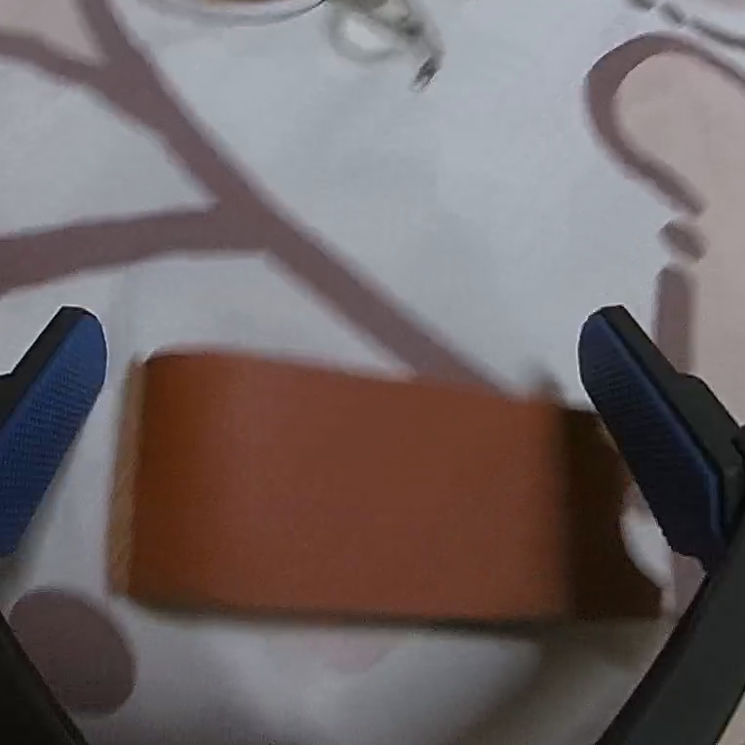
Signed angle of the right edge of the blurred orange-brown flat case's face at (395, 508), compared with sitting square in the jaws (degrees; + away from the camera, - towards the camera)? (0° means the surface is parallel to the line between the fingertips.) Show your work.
Normal (right, down, forward): x=0.26, y=-0.37, z=-0.89
Line between the fingertips: x=1.00, y=-0.01, z=0.07
Result: 12
